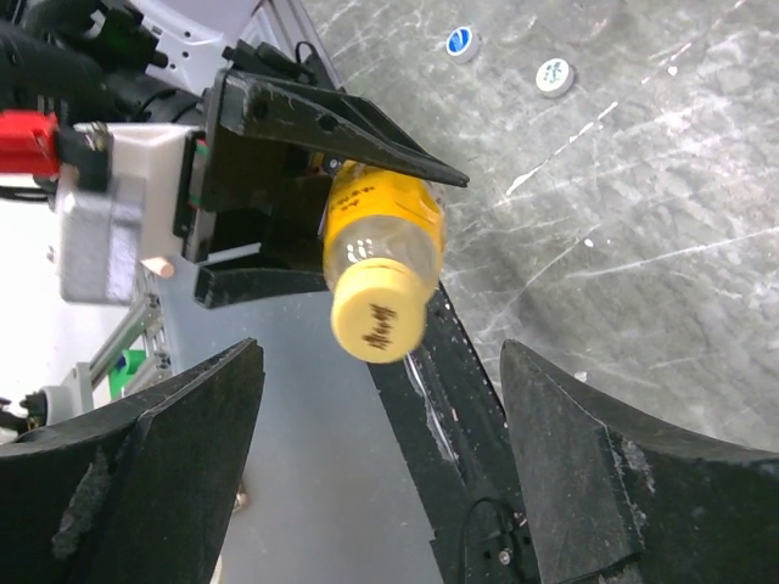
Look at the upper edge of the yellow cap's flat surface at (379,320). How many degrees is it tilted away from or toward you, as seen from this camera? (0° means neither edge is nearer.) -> 26° toward
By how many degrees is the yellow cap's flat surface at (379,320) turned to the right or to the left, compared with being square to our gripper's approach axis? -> 1° left
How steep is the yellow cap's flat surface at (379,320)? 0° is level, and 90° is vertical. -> 47°
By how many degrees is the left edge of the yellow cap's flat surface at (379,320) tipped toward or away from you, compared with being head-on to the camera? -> 4° away
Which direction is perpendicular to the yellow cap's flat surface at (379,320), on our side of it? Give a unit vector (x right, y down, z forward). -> [-0.04, 0.38, -0.92]
